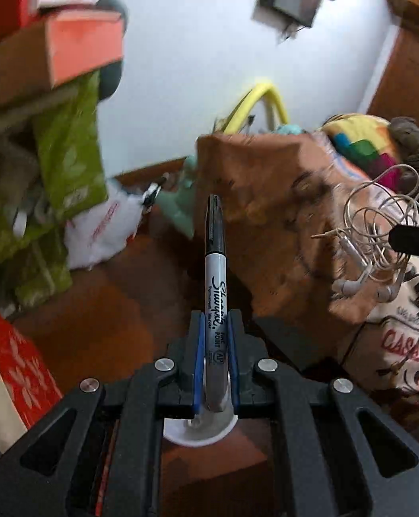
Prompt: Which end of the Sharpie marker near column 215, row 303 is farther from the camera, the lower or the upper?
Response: the upper end

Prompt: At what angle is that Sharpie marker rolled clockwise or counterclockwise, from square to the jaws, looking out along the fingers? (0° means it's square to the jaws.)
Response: counterclockwise by 1°

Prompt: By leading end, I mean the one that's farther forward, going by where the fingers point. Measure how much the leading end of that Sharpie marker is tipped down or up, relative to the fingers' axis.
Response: up by 46°

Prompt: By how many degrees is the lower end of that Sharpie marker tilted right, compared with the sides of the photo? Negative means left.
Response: 1

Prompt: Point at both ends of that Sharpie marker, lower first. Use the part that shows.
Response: column 217, row 411 and column 214, row 194

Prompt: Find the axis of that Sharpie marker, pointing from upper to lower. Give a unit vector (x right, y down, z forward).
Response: x=0.00, y=0.88, z=-0.48

